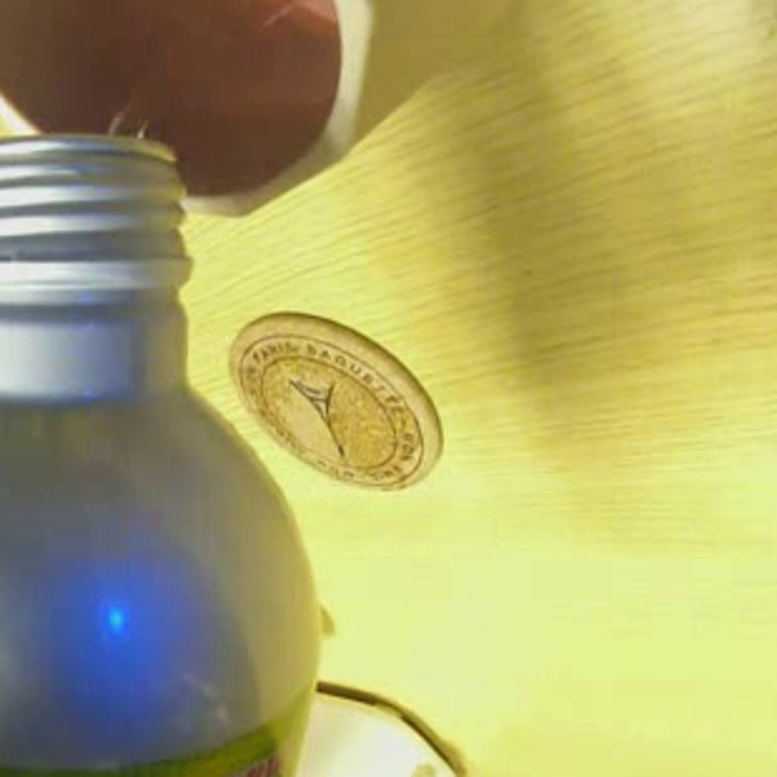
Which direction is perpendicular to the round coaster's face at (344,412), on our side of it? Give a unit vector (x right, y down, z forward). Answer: [-0.34, 0.62, -0.71]
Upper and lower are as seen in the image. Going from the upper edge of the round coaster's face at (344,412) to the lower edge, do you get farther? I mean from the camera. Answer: yes
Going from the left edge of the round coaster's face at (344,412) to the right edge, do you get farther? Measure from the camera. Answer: no
